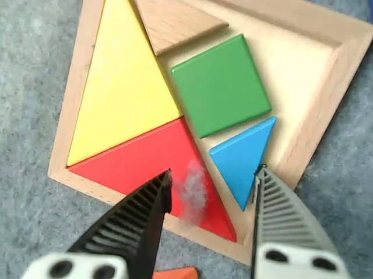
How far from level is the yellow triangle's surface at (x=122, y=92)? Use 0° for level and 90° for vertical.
1°
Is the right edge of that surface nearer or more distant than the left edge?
nearer
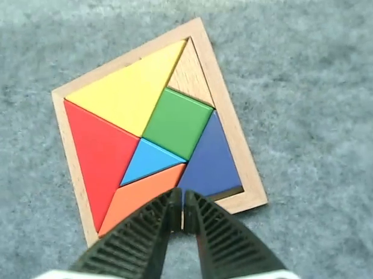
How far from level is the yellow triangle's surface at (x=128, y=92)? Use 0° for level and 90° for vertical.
1°
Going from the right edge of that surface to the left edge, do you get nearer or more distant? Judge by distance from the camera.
more distant
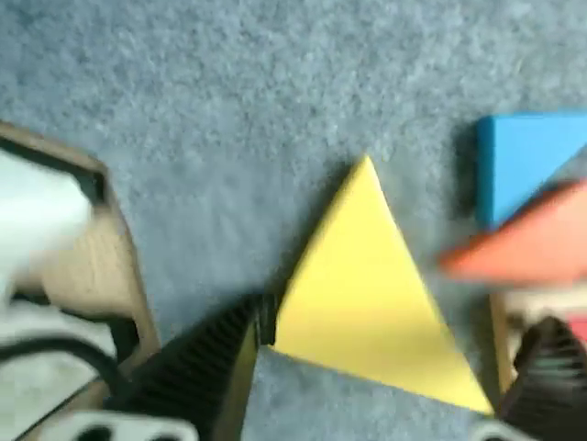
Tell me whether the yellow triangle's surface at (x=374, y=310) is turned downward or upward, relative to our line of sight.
down
